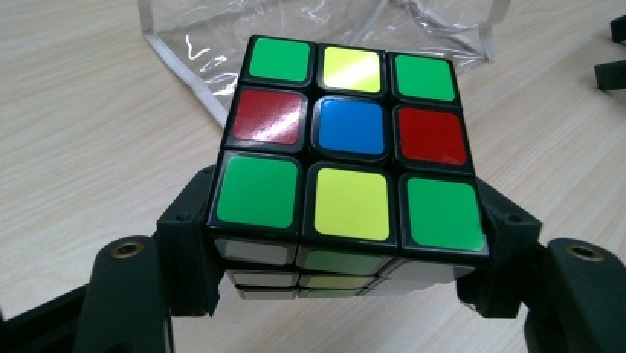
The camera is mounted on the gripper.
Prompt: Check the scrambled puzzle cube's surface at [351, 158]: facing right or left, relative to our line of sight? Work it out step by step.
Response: Normal (right, down, forward): x=0.07, y=-0.48, z=-0.87
Result: Right.

